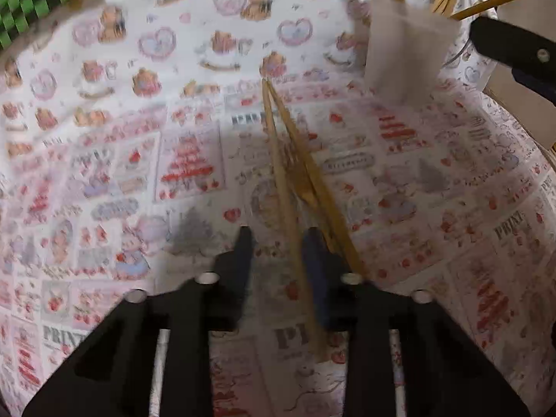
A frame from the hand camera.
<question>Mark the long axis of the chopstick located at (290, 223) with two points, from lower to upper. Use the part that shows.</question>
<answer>(318, 362) and (261, 82)</answer>
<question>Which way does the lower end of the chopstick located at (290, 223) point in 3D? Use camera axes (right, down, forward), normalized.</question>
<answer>x=0.16, y=0.87, z=-0.46</answer>
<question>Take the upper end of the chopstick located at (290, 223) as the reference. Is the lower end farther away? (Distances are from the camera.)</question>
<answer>No.</answer>
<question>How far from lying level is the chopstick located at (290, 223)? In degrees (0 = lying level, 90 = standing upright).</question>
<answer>1°.</answer>
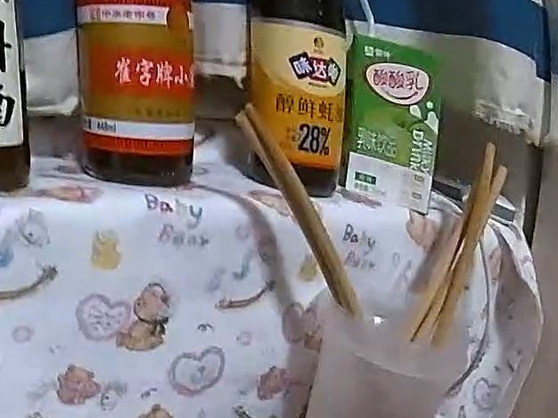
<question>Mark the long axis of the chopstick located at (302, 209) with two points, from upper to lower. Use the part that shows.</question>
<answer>(239, 107) and (354, 317)</answer>
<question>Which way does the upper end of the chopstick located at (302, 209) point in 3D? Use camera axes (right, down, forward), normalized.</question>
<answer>x=-0.47, y=-0.79, z=-0.38</answer>
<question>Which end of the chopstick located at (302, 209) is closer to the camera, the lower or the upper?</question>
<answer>The upper end.</answer>
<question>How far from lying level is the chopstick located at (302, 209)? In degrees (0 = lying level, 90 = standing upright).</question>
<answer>51°.</answer>
